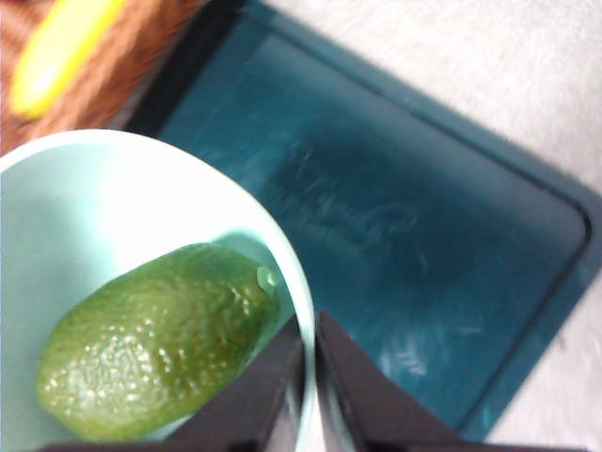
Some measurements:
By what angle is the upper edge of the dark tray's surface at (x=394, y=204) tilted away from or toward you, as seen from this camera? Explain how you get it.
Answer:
Normal (right, down, forward): (-0.21, -0.08, -0.97)
Result: Away from me by 7 degrees.
